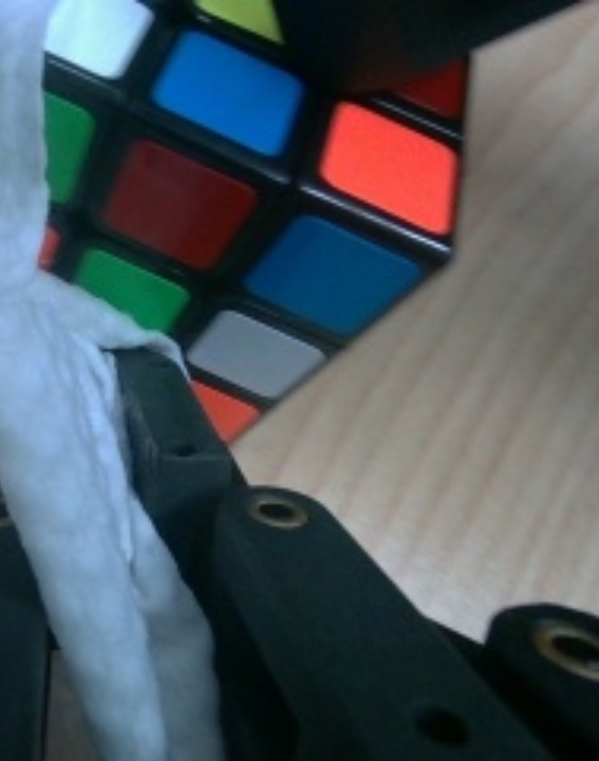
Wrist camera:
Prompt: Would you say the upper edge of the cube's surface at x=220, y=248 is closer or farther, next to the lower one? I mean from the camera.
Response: Closer.

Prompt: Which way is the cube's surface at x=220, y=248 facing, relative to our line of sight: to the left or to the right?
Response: Left.

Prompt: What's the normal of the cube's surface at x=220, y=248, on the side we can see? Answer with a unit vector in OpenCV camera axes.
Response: (-0.25, 0.77, -0.59)

